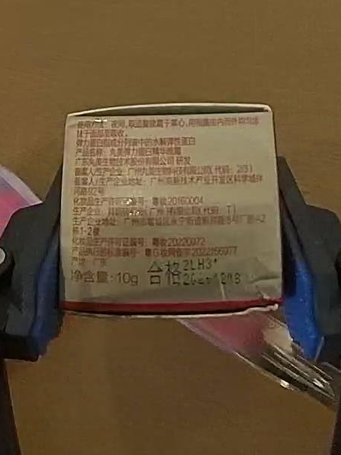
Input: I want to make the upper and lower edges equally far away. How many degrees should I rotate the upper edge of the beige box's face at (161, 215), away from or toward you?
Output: Turn it 5 deg toward me
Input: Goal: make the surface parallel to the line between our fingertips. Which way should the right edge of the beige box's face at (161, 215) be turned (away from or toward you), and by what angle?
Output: Turn it 2 deg away from me
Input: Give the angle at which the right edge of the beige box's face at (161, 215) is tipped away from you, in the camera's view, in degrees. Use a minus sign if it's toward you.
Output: -3
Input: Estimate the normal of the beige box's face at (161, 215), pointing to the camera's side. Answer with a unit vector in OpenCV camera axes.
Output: x=-0.04, y=-0.06, z=-1.00
